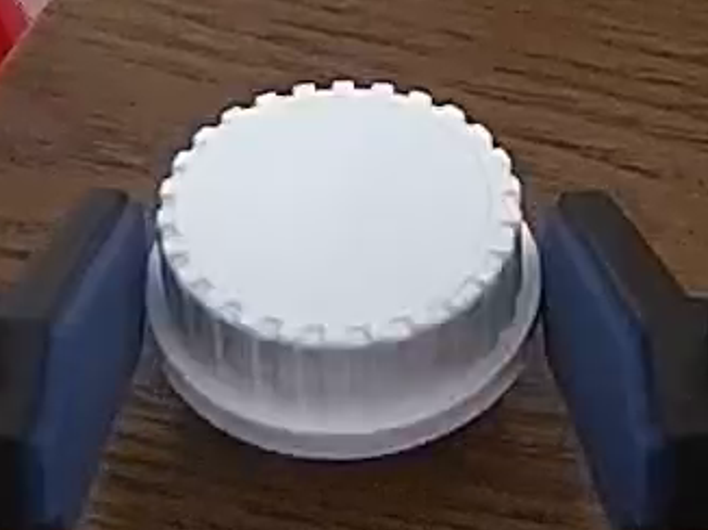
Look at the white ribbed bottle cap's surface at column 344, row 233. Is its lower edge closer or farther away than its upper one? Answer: closer
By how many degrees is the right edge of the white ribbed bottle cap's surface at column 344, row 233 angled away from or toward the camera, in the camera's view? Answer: 0 degrees
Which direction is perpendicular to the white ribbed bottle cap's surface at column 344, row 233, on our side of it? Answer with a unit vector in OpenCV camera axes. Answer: [0.00, -0.64, -0.77]
